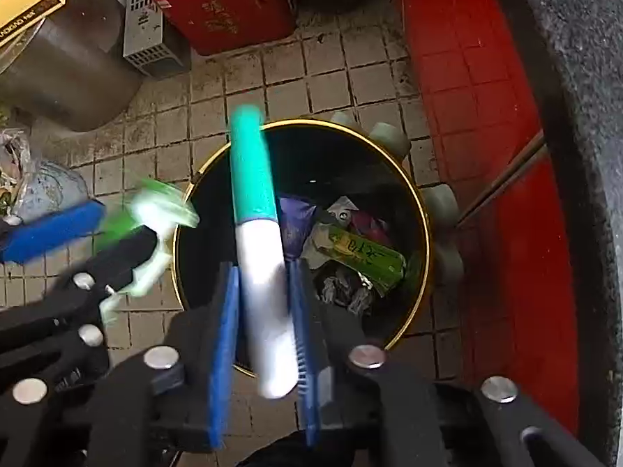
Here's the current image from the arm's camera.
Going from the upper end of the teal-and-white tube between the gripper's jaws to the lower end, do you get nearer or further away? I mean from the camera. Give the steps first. Ends: lower (x=276, y=398); upper (x=247, y=105)
Axis, upper to lower (right, down, forward): (0.14, 0.91, -0.38)
Result: Nearer
